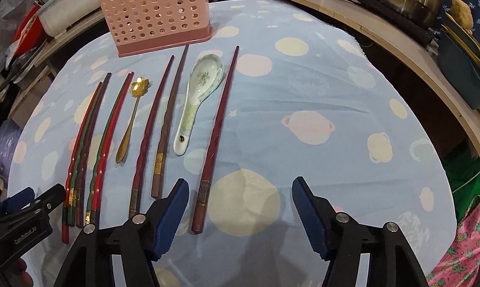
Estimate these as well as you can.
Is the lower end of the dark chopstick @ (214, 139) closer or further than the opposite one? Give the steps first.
Ends: lower (196, 233); upper (238, 46)
Axis, upper to lower (right, down, forward): [-0.11, 0.84, -0.53]
Result: Closer
